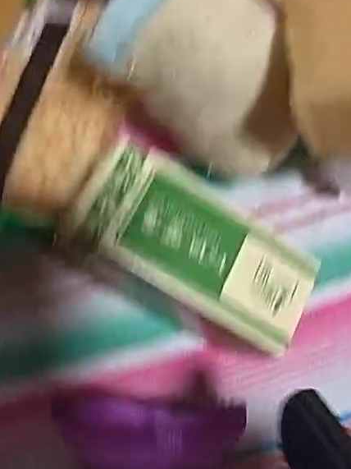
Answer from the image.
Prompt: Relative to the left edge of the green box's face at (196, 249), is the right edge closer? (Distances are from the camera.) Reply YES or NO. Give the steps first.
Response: Normal (right, down, forward): [0.30, -0.20, -0.93]
Result: NO

